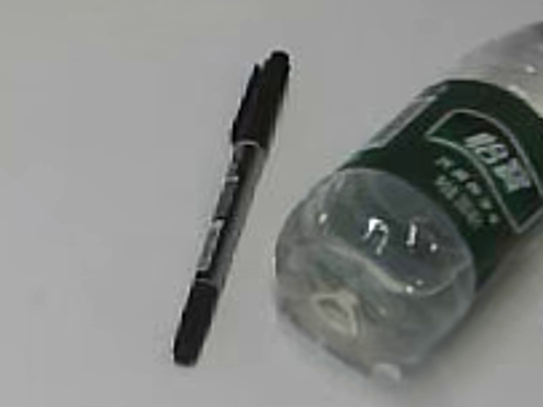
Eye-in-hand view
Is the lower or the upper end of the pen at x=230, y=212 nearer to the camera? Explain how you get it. Ends: lower x=184, y=366; upper x=277, y=52
Axis, upper to lower (right, down, forward): (-0.19, 0.73, -0.65)
Result: lower
